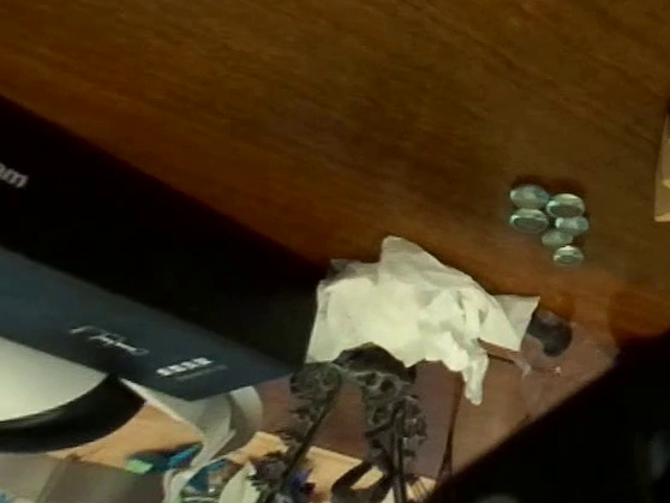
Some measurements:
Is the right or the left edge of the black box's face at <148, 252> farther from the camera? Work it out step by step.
Normal (right, down, forward): x=0.72, y=-0.21, z=-0.66
Result: Right

